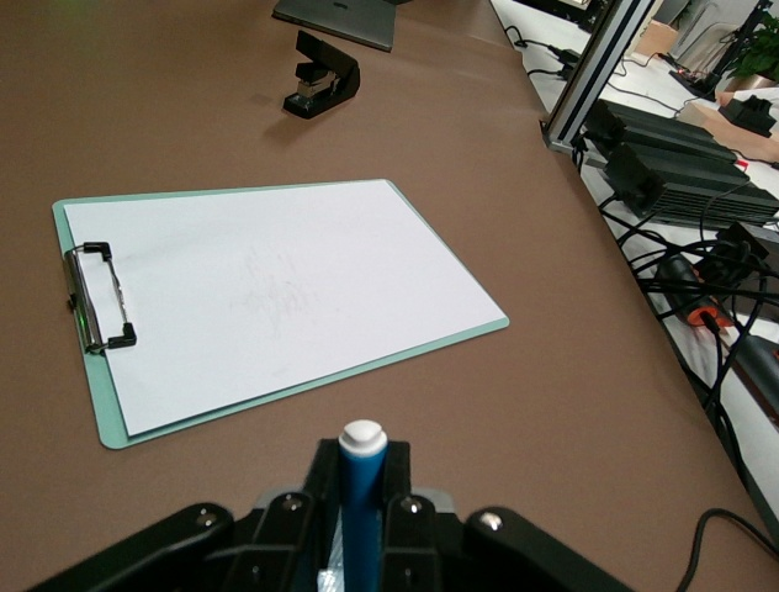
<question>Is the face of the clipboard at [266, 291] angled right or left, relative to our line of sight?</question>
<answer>Right</answer>
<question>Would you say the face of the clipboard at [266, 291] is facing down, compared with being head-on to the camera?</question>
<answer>No</answer>
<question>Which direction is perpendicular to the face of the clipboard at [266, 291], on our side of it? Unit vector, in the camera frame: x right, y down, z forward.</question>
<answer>x=0.28, y=-0.70, z=-0.66</answer>
